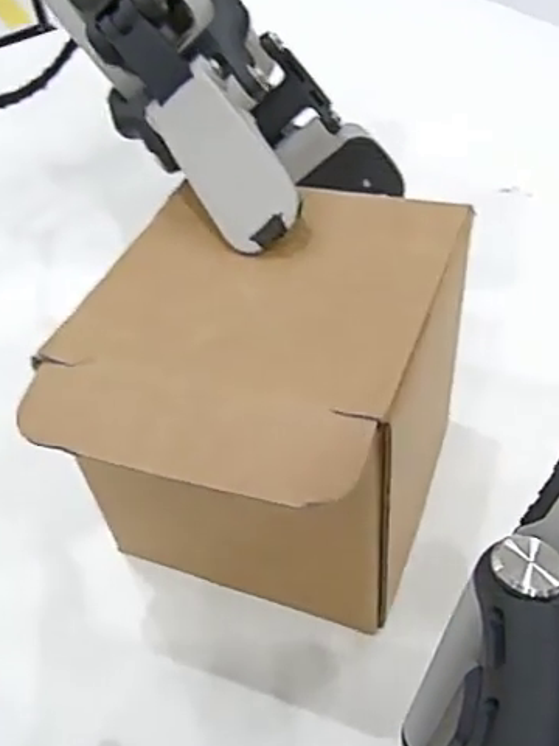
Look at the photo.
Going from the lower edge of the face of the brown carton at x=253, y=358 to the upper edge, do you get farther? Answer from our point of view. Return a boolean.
true
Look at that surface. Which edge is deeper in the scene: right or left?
left
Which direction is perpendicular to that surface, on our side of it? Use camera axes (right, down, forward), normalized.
[-0.15, -0.68, -0.72]
